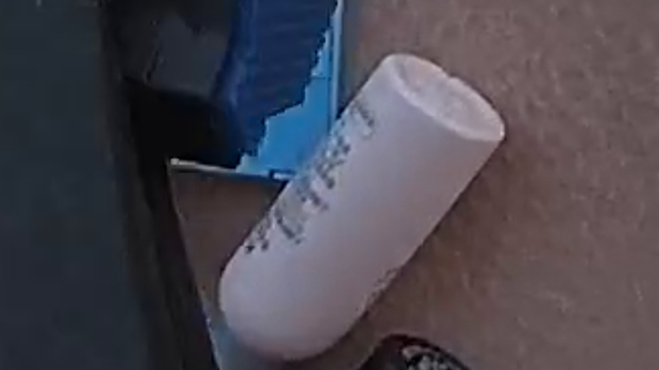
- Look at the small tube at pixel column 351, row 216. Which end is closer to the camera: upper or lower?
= Upper.
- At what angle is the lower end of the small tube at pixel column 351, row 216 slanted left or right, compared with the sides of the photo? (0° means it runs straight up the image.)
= Left by 38 degrees.
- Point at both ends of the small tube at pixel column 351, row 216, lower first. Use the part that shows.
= column 244, row 348 and column 457, row 78
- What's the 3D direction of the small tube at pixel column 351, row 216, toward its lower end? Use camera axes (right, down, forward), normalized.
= (-0.53, 0.73, 0.43)
